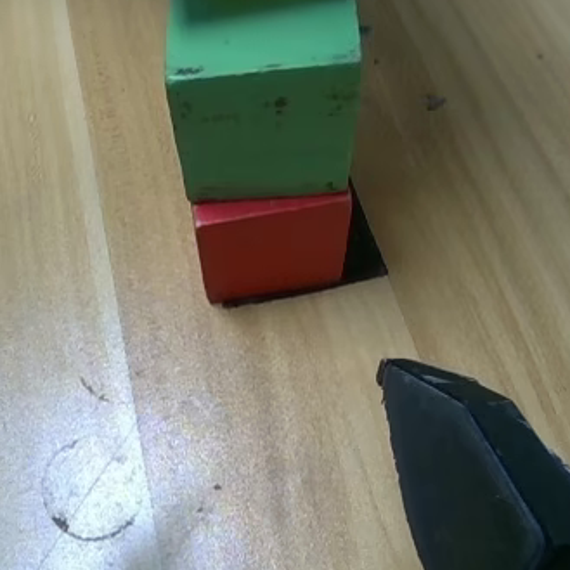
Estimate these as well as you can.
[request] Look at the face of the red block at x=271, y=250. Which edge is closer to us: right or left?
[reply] the left edge
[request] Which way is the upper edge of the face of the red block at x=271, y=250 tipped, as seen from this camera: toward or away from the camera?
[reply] toward the camera
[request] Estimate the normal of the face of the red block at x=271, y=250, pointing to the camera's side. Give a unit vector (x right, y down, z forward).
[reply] x=0.18, y=0.82, z=-0.55
